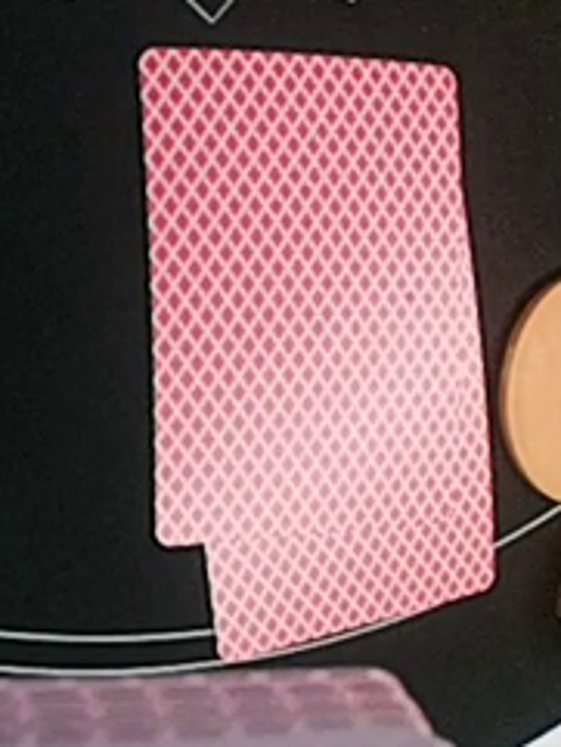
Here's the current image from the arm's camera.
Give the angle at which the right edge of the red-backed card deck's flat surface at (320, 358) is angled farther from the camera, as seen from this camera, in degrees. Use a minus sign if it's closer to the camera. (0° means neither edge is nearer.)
26
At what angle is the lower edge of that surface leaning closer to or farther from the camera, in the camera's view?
farther from the camera by 7°
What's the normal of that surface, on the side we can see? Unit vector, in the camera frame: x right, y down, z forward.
(0.39, 0.12, -0.91)
